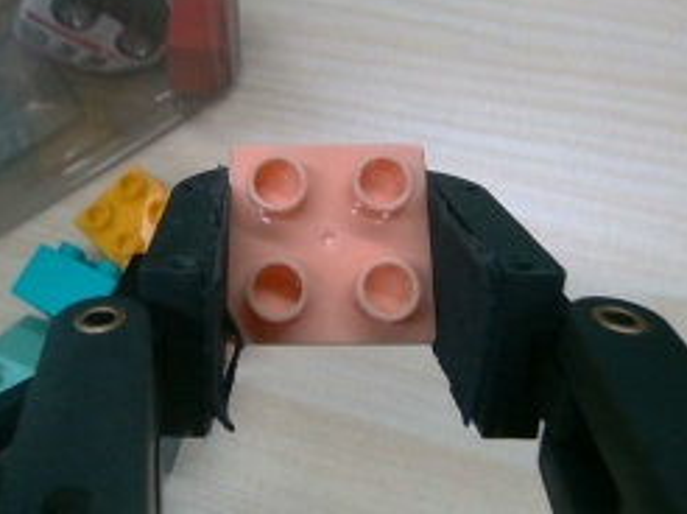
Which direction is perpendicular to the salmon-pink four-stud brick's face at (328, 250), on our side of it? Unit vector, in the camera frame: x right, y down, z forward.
x=0.05, y=-0.15, z=-0.99
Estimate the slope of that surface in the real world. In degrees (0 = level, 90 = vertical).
10°
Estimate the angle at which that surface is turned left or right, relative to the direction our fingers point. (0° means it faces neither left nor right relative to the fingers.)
5° left
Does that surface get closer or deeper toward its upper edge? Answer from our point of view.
deeper
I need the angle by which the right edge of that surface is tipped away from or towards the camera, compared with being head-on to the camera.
2° away
